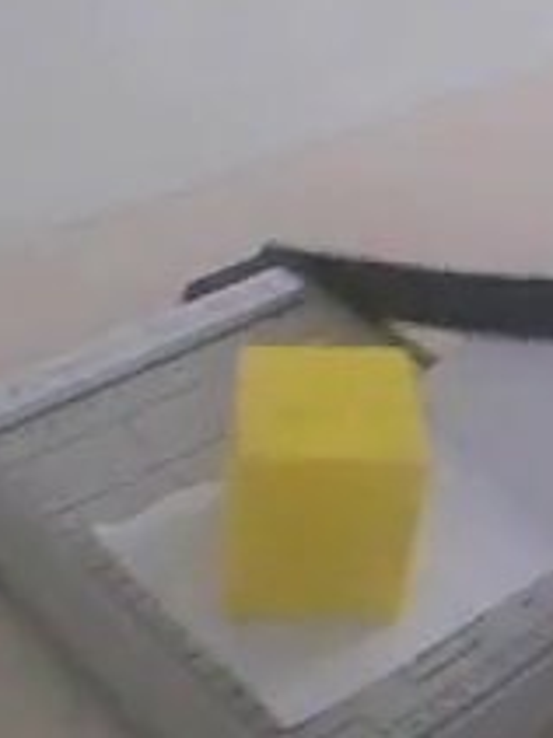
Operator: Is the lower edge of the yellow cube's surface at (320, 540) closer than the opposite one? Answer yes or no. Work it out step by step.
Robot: Normal (right, down, forward): x=0.06, y=0.58, z=-0.81
Result: No.
